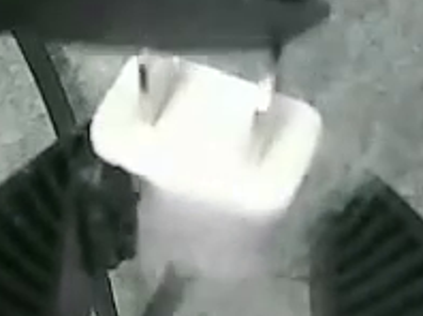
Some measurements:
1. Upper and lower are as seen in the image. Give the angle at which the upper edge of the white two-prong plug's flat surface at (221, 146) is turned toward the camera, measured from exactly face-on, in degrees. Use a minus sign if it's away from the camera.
-14
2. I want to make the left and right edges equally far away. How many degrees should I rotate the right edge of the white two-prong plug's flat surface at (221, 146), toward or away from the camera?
turn it away from the camera by 6°
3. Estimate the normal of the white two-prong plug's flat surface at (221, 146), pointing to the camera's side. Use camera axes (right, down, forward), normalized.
x=-0.12, y=-0.22, z=-0.97
